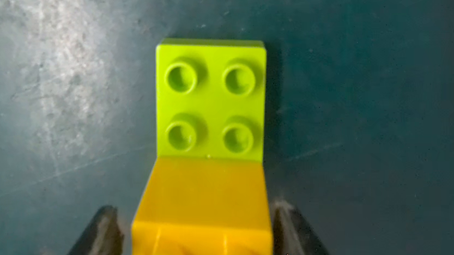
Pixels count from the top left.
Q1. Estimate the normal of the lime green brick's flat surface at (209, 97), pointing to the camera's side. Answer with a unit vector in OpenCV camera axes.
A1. [0.09, 0.32, -0.94]

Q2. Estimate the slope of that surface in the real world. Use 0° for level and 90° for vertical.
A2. 5°.

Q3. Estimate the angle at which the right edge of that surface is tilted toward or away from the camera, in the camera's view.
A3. 3° away from the camera.

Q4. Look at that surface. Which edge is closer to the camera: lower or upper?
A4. The upper edge.

